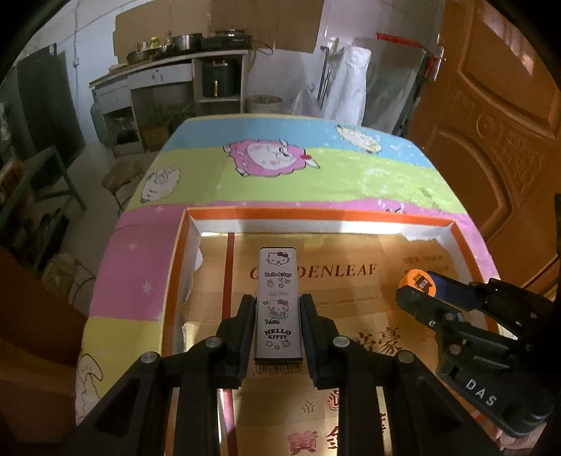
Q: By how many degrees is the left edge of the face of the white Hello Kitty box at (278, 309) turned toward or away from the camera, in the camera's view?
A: 0°
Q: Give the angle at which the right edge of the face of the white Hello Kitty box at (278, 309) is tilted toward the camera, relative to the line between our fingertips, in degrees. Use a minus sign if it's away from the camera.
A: 0
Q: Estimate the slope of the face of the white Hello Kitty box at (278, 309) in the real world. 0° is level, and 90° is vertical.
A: 7°
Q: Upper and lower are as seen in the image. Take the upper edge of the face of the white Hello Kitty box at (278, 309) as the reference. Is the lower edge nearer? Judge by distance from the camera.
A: yep
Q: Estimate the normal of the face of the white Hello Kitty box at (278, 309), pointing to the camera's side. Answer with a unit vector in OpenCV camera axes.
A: (0.01, -0.73, -0.69)
